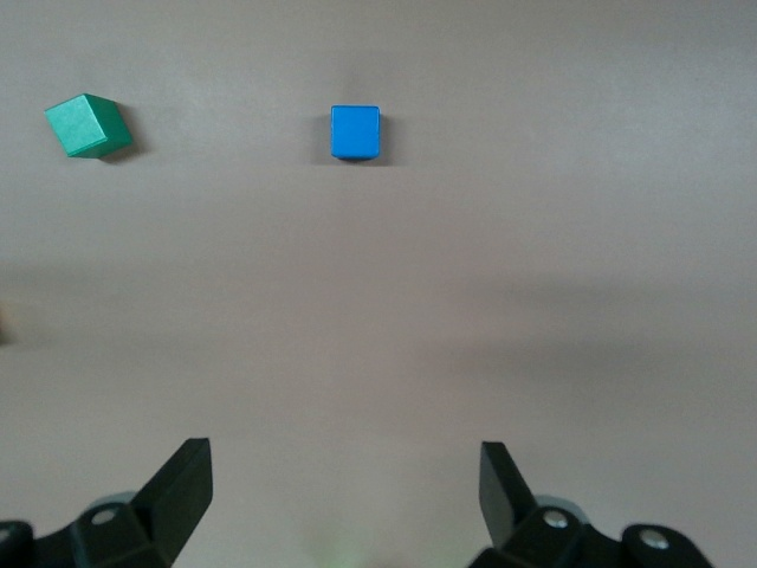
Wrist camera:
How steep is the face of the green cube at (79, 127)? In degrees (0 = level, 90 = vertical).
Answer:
2°
